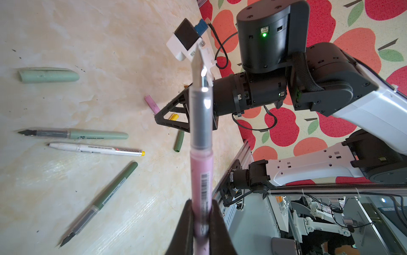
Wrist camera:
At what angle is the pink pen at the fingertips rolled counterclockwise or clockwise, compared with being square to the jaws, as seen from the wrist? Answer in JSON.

{"direction": "CCW", "degrees": 1}

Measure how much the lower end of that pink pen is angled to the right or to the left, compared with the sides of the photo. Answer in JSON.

{"direction": "right", "degrees": 1}

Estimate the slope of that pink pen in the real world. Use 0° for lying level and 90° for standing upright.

24 degrees

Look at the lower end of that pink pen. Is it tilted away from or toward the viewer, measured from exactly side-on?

away

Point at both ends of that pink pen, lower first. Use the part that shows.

column 203, row 254 and column 200, row 46

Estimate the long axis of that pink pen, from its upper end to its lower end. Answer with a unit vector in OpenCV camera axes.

x=0.01, y=0.94, z=0.33

